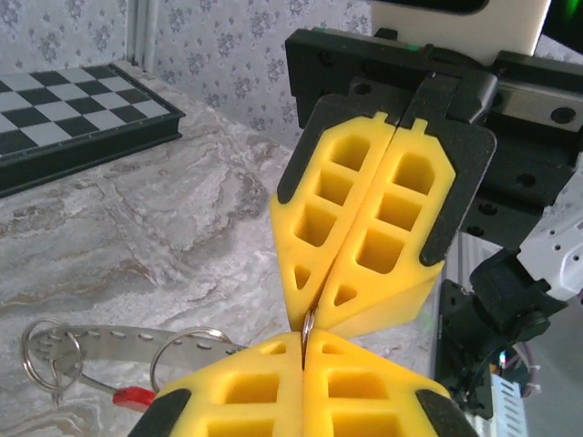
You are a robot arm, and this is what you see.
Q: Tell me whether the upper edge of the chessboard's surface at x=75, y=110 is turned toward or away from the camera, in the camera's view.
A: away from the camera
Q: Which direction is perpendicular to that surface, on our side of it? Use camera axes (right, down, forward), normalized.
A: (0.33, -0.70, -0.63)
